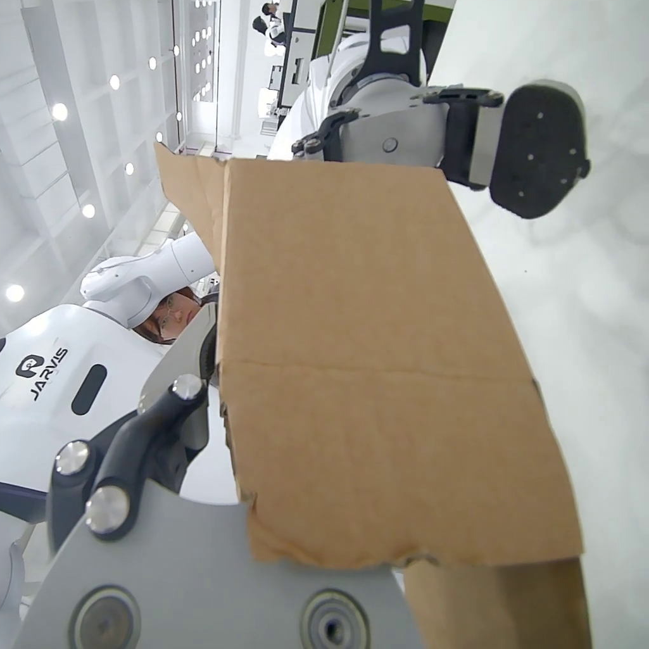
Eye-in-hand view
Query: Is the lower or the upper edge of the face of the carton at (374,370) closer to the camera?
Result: The lower edge.
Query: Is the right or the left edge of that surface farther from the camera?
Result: The right edge.
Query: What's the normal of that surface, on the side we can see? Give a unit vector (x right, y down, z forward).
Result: (0.24, -0.51, -0.83)
